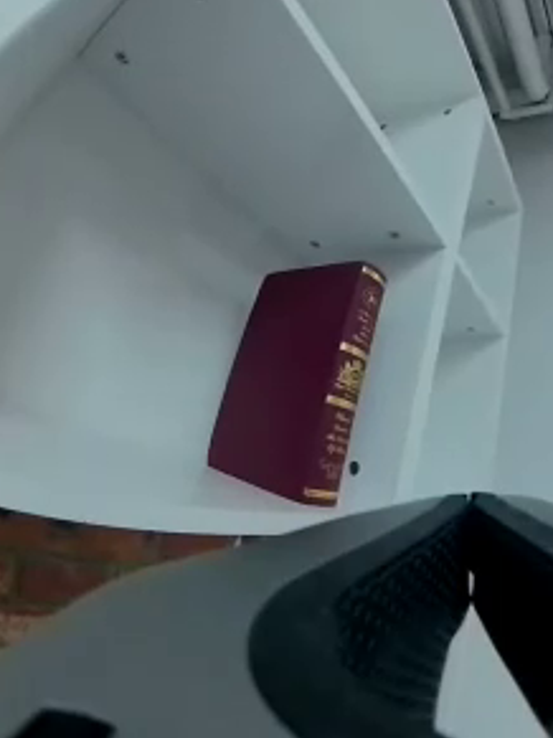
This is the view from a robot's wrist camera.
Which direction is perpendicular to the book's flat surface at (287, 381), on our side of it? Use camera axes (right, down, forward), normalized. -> [-0.75, -0.30, -0.59]
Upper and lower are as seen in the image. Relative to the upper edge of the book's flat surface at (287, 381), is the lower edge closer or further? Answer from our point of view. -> Closer.
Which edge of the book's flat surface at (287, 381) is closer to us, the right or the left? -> The right edge.
